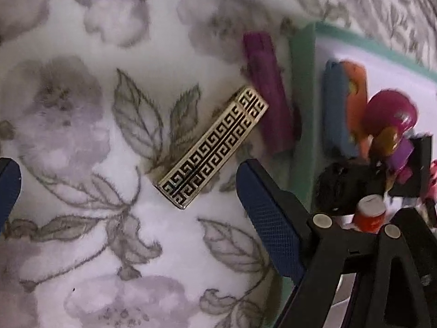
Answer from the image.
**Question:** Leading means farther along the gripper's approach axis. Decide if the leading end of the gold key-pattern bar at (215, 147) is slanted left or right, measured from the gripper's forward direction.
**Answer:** right

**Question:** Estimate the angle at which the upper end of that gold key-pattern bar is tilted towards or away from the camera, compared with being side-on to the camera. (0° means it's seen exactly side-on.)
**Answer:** 19° away

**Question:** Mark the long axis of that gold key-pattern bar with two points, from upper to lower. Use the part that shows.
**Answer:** (259, 92) and (168, 198)

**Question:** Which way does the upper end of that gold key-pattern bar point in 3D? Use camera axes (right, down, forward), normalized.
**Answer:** [0.63, -0.73, 0.27]

